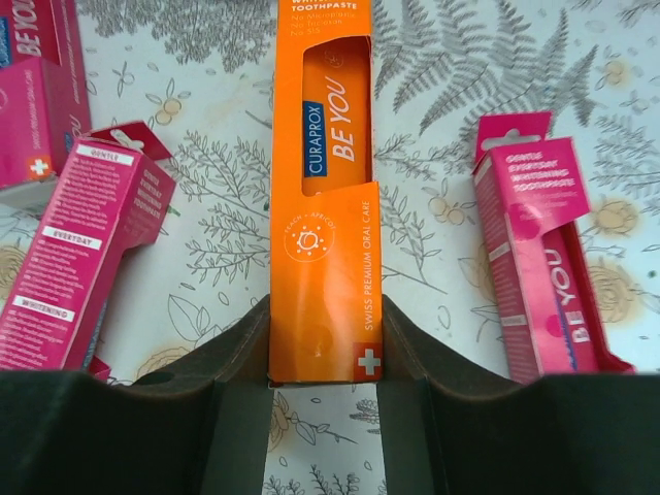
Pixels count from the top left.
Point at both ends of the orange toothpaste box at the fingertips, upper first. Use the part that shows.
<316, 0> and <327, 382>
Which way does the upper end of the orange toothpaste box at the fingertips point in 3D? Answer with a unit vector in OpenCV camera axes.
[-0.03, -0.94, 0.35]
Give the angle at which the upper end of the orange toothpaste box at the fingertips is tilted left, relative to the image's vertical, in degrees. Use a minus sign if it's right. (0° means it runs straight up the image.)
2
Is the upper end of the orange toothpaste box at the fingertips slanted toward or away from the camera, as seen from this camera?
Away
